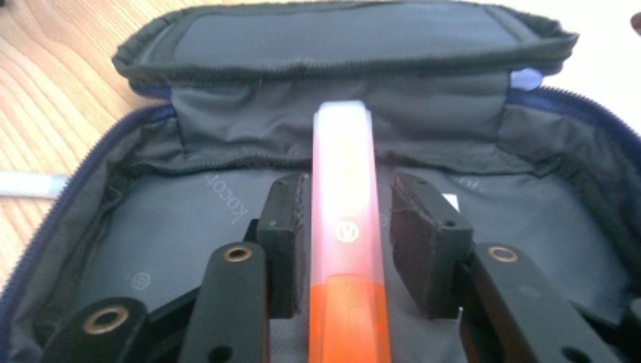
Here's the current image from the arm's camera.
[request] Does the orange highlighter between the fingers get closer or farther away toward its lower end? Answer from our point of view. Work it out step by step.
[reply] Ends: lower (351, 362); upper (341, 102)
Axis, upper to lower (right, down, forward): x=0.00, y=0.87, z=-0.49
Result: Closer
